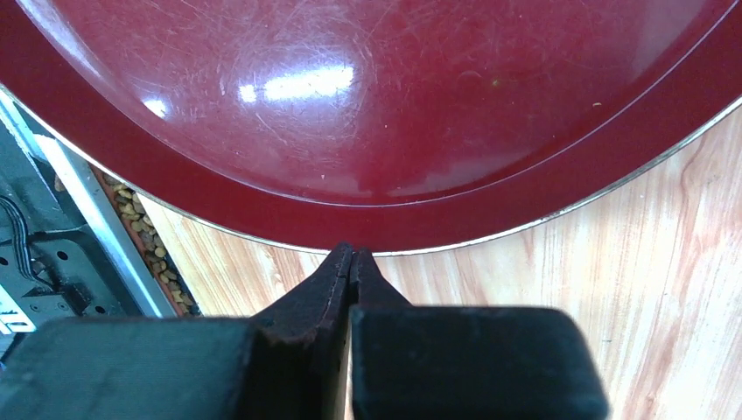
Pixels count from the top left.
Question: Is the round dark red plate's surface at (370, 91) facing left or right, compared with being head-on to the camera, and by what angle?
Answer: left by 6°

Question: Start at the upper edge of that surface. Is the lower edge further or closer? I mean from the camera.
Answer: further

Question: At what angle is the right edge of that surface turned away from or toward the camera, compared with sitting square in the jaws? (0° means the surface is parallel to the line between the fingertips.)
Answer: toward by 6°

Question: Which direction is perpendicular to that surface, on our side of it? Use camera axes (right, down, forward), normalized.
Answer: (-0.10, 0.48, -0.87)

